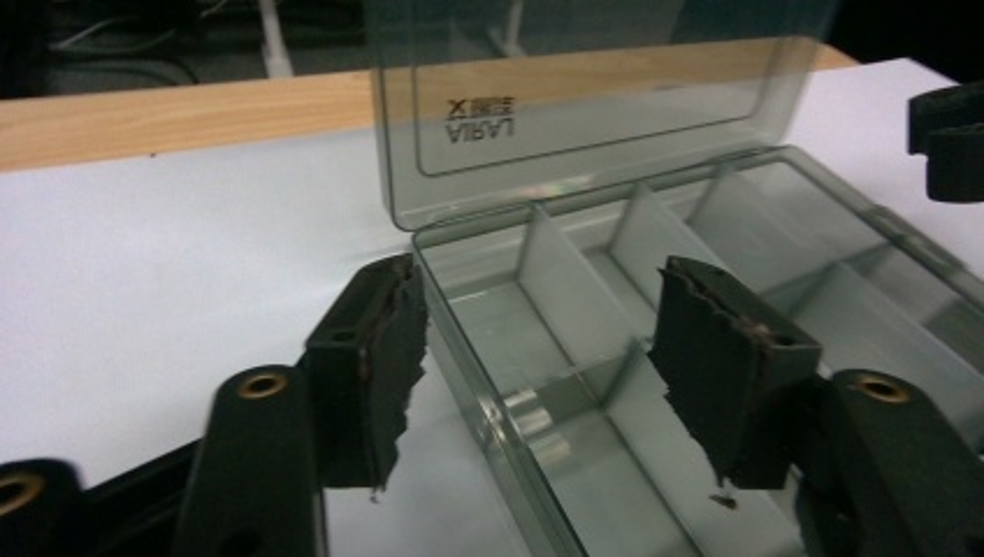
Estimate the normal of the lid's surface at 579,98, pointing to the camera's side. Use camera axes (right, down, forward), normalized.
[0.44, 0.58, -0.69]
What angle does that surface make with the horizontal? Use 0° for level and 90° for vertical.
79 degrees
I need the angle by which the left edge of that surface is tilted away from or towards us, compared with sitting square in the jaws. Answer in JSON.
{"direction": "towards", "degrees": 26}
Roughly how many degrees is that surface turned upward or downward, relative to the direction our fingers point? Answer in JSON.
{"direction": "down", "degrees": 23}
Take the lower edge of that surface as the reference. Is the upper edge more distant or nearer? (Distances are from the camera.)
nearer
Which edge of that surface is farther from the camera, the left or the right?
the right edge
